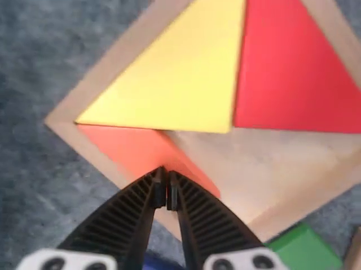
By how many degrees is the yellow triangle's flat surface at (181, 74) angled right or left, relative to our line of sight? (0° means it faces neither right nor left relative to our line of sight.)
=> 1° left
